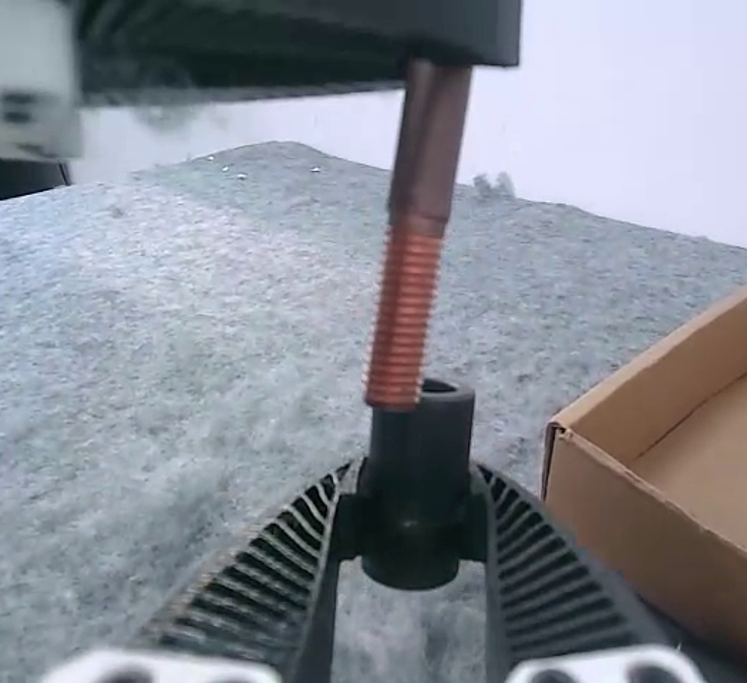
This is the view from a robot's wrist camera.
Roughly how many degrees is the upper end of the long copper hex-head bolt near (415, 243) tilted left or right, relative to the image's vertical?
Right by 9 degrees

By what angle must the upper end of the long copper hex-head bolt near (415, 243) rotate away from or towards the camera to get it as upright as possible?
Turn it towards the camera by 19 degrees

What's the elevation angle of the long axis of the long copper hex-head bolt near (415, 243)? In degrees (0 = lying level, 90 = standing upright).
68 degrees

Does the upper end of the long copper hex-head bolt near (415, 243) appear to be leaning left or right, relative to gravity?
Right

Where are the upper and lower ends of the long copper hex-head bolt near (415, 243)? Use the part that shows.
(443, 62) and (388, 409)

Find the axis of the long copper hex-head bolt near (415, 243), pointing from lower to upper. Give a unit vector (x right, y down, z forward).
(0.15, -0.97, -0.17)

